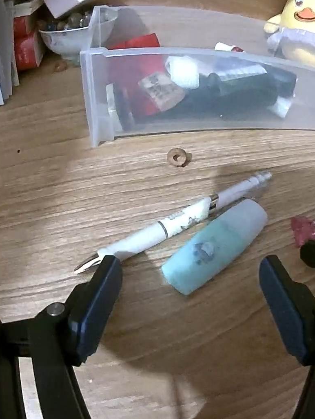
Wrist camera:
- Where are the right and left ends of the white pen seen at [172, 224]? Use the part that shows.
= [271, 175] and [73, 270]
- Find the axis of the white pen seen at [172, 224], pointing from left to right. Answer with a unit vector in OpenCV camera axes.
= x=0.87, y=-0.39, z=0.31
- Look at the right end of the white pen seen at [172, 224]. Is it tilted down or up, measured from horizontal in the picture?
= up
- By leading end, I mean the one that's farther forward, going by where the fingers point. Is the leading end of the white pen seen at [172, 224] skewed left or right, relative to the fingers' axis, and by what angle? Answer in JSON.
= {"direction": "right", "degrees": 58}
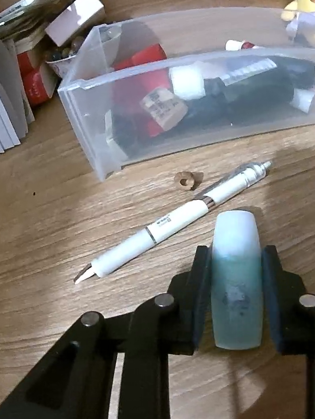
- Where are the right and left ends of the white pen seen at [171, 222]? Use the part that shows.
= [270, 161] and [75, 284]
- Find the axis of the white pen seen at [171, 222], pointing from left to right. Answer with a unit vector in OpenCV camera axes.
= x=0.85, y=-0.51, z=0.12
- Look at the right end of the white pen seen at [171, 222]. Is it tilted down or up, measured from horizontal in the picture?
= up
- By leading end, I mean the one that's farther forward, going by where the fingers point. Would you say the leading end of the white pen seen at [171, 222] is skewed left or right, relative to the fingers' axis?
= right
